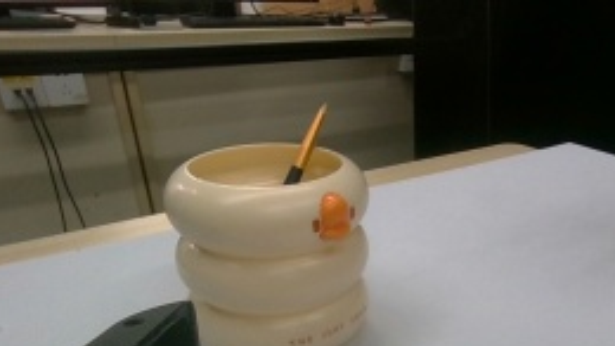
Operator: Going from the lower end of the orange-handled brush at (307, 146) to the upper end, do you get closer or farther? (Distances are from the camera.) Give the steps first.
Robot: Ends: upper (324, 105); lower (290, 186)
Axis, lower to upper (right, down, forward): x=0.38, y=-0.89, z=0.25
Result: farther
